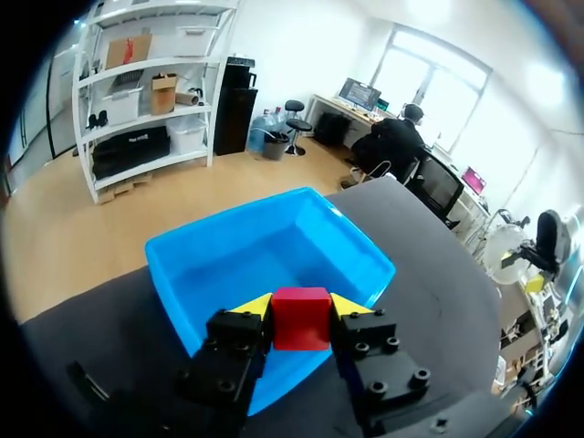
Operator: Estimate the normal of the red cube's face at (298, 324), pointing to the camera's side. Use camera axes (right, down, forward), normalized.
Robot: (-0.04, -0.08, -1.00)
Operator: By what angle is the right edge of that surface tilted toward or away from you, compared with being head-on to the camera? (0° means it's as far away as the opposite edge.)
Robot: toward by 1°
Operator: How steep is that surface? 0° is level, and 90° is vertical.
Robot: 45°
